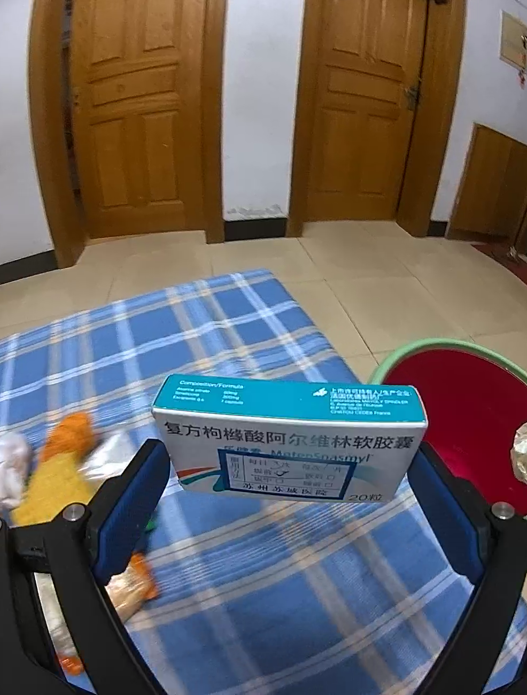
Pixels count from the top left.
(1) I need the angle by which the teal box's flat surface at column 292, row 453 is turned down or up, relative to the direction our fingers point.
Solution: 19 degrees down
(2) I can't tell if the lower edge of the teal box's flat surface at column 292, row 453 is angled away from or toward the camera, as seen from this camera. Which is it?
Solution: Away from the camera
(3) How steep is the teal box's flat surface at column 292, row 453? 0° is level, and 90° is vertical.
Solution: 81 degrees
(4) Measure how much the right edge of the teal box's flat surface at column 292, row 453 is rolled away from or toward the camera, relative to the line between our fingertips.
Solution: 4 degrees toward the camera
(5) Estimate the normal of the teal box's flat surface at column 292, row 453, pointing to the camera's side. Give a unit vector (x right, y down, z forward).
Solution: [-0.13, 0.55, -0.82]
